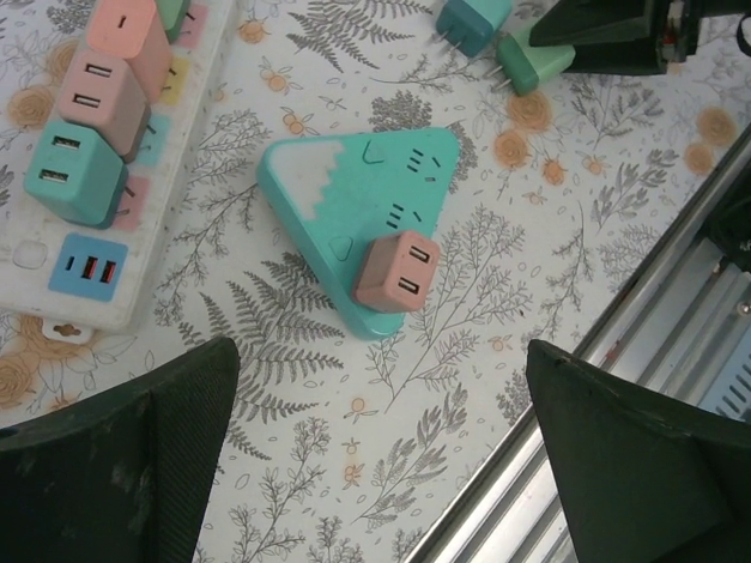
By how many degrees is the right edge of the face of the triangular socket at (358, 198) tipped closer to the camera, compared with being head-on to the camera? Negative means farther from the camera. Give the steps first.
Normal (right, down, forward): [0.37, -0.13, -0.92]
Result: -21
